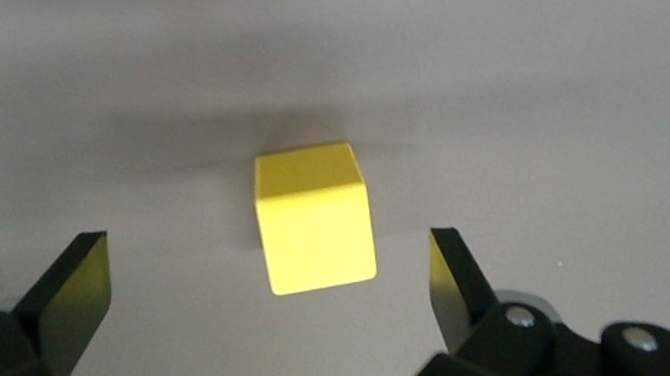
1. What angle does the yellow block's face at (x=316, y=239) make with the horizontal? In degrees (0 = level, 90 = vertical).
2°
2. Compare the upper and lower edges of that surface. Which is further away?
lower
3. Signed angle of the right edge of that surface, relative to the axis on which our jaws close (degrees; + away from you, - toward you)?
3
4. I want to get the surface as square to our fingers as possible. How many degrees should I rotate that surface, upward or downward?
turn it 3° up
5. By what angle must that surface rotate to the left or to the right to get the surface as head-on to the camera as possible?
turn it 5° left
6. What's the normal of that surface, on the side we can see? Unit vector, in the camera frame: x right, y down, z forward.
[0.11, 0.42, -0.90]
